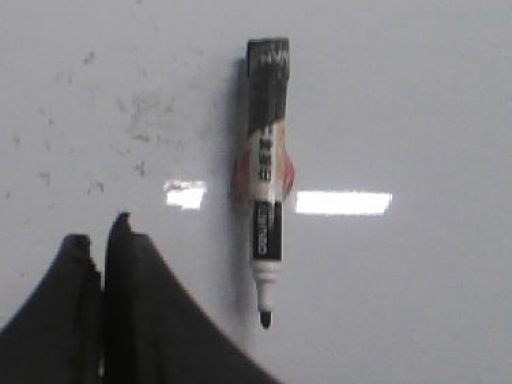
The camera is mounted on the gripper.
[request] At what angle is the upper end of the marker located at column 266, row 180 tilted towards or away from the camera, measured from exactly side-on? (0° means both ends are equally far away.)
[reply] 5° away from the camera
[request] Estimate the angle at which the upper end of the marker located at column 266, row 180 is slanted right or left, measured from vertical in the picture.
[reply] 0°
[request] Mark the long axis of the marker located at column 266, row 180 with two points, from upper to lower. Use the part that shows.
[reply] column 268, row 39 and column 266, row 327
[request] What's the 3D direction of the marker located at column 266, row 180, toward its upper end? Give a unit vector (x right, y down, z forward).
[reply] [0.02, -1.00, 0.06]
